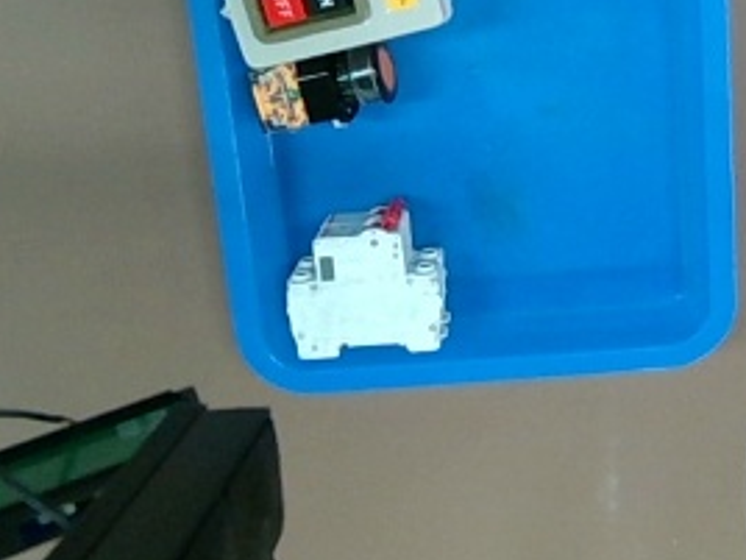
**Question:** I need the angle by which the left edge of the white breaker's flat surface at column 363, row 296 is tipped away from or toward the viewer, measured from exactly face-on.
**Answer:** Away by 6 degrees

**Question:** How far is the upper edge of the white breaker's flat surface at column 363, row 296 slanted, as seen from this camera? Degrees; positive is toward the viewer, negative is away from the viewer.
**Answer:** 22

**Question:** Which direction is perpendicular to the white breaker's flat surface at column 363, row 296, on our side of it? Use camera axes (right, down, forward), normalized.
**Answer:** (-0.08, 0.36, -0.93)

